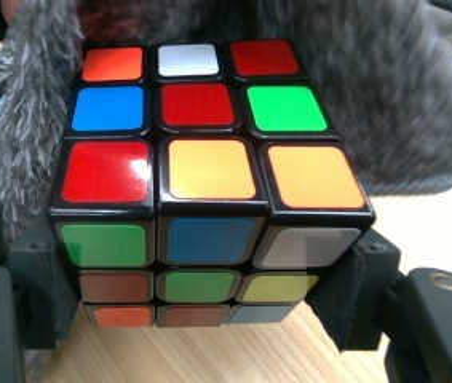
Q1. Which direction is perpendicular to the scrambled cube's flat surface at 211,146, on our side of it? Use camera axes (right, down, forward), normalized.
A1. x=0.15, y=-0.56, z=-0.81

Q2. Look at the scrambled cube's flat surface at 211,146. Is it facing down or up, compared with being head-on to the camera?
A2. Up

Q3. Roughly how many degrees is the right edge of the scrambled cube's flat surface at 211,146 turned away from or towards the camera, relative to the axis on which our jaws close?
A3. 1 degree towards the camera

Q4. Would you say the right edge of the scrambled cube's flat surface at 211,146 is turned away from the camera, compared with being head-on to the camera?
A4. Yes

